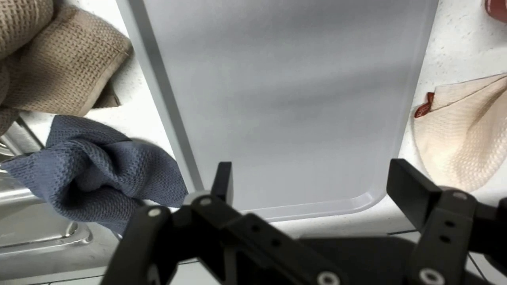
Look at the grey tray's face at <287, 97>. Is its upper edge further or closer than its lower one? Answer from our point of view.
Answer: Closer
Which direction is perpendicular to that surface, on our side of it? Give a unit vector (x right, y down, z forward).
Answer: (0.02, 0.62, -0.78)
